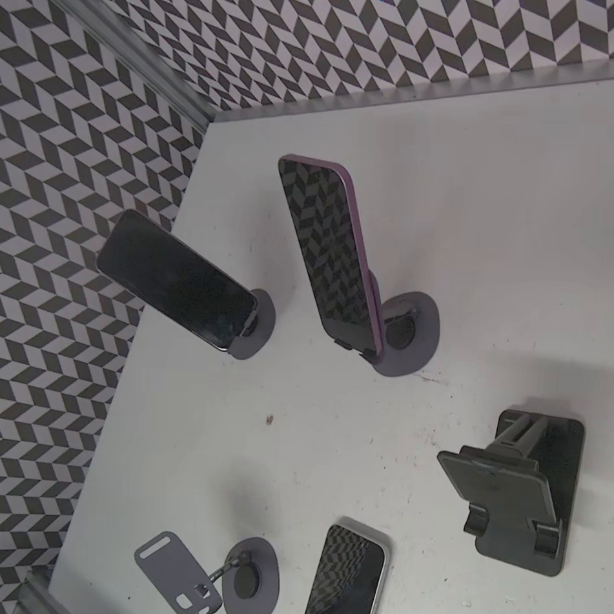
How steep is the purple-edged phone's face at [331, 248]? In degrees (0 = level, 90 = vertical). 54 degrees.
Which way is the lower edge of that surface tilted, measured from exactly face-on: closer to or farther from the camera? Farther from the camera.
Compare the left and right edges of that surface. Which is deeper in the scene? The left edge.
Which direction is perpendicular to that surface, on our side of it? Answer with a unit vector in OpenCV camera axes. x=-0.70, y=0.51, z=-0.49
